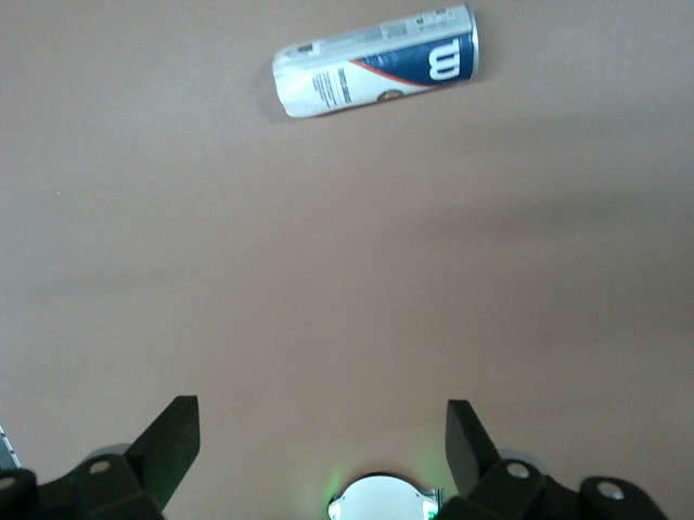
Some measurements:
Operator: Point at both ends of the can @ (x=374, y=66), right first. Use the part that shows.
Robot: (x=477, y=39) and (x=277, y=91)
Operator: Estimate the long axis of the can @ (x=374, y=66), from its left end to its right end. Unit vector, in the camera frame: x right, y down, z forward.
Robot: (0.97, -0.19, -0.15)
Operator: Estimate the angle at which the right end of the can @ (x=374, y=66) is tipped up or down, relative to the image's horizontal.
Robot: Up by 14 degrees.
